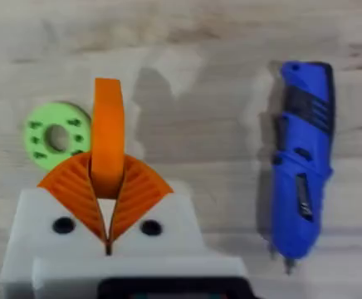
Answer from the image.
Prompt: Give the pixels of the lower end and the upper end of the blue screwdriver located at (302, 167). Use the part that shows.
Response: (292, 274) and (311, 60)

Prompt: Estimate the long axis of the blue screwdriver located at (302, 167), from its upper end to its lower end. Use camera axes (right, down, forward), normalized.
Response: (-0.03, 0.99, 0.15)

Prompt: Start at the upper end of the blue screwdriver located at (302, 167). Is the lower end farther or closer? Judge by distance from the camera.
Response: Farther

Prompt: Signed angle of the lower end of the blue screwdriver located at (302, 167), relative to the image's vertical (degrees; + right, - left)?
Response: -5

